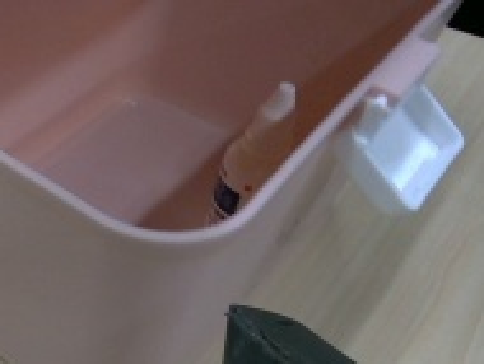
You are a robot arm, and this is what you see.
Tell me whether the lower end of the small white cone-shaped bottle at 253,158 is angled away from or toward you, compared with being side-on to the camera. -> away
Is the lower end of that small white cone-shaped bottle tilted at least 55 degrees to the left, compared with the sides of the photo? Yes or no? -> no
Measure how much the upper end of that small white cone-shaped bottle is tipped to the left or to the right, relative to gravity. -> right by 11 degrees
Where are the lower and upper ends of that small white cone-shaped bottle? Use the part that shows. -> 211,223 and 298,87
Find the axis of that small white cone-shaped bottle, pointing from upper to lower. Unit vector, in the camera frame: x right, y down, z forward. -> x=-0.44, y=0.74, z=0.51
